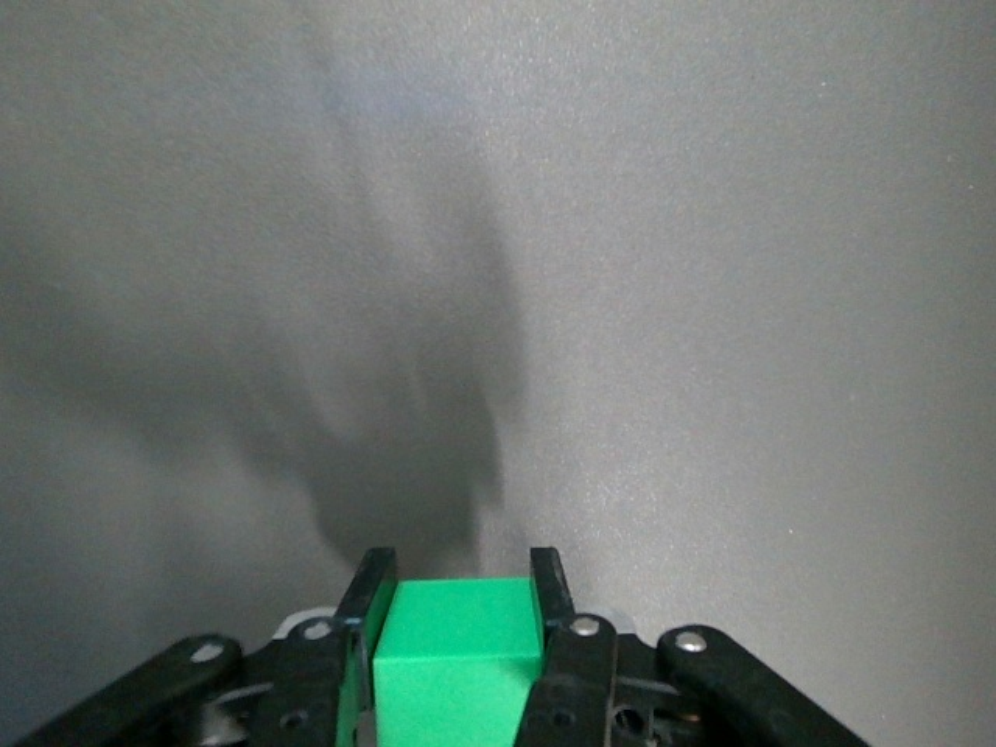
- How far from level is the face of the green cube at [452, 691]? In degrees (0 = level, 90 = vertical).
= 10°
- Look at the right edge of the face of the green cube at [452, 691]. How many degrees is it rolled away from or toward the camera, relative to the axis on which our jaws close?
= 1° away from the camera
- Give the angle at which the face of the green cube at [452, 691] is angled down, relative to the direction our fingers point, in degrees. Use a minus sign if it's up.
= 3
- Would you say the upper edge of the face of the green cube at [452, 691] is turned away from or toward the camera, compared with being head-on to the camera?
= Toward the camera
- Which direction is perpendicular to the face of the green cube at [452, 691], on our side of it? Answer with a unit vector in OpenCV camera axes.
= x=0.00, y=0.12, z=-0.99
